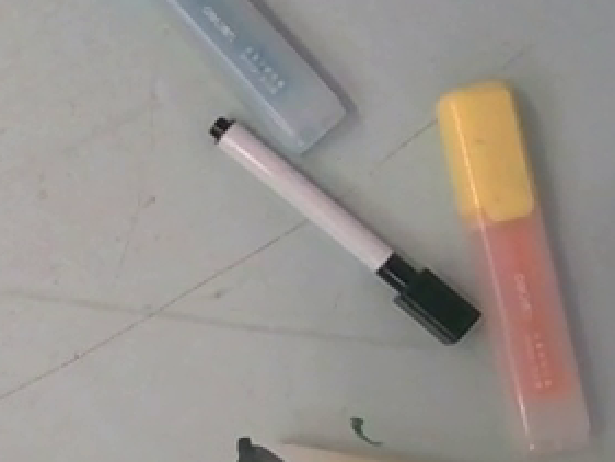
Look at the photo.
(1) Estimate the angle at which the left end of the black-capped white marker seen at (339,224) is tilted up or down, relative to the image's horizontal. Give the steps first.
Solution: Ends: left (215,122); right (468,331)
Result: up by 40°
